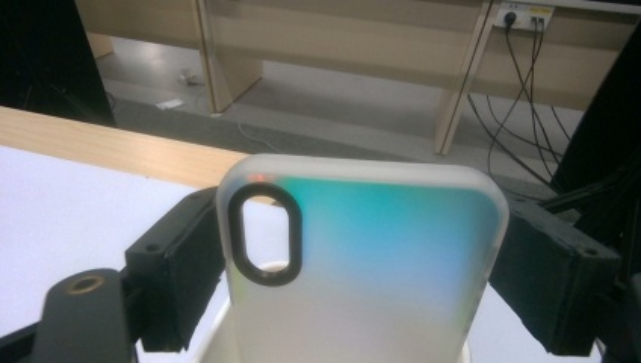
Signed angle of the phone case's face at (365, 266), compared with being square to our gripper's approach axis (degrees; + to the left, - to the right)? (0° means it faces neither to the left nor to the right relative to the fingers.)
3
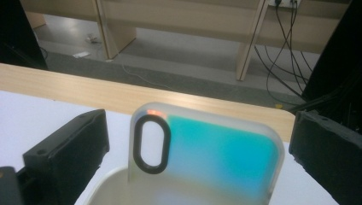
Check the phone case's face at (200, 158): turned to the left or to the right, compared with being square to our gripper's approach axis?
to the left
